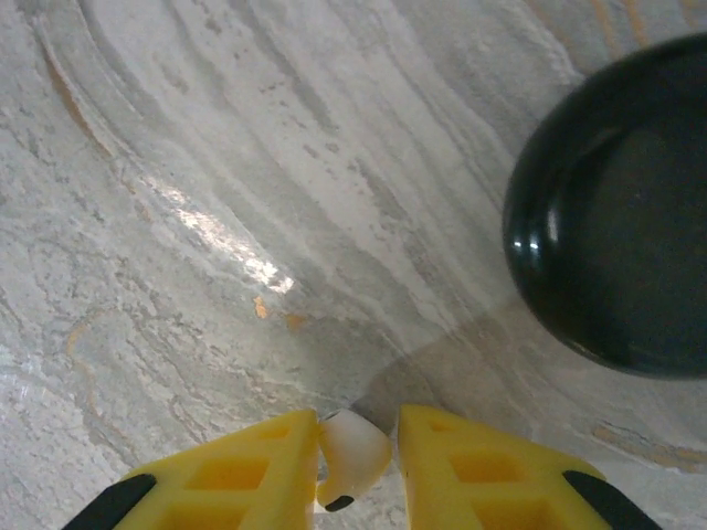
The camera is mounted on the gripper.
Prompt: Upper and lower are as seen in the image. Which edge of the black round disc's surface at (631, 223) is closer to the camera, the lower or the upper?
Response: Upper

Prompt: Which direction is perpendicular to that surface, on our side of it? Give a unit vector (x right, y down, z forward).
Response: (-0.23, 0.25, -0.94)

